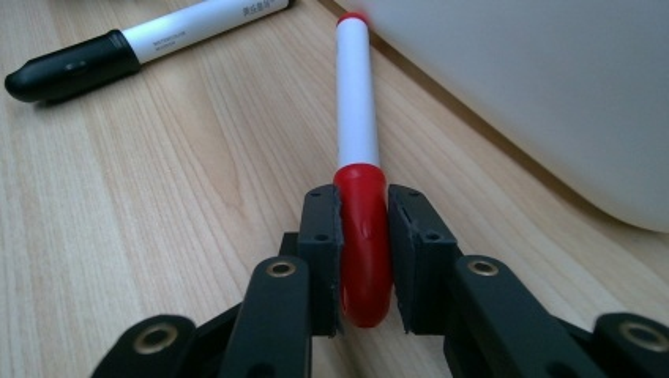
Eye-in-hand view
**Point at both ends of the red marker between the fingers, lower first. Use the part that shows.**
<372, 326> and <348, 13>

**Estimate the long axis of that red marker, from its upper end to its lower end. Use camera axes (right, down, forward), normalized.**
(0.03, 0.87, -0.50)

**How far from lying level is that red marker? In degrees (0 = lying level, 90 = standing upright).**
1 degree

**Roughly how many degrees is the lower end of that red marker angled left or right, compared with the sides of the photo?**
4 degrees right

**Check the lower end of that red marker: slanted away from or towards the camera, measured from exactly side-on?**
towards

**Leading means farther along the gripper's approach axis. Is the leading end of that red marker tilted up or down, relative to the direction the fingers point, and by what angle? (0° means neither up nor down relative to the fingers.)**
42 degrees up

